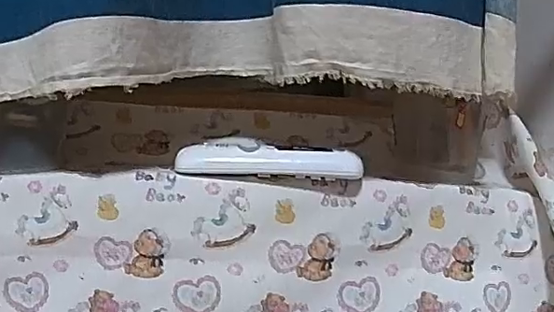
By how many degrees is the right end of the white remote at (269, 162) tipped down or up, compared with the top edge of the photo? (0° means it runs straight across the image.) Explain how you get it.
Ends: right (364, 170); left (174, 156)
Result: 4 degrees down
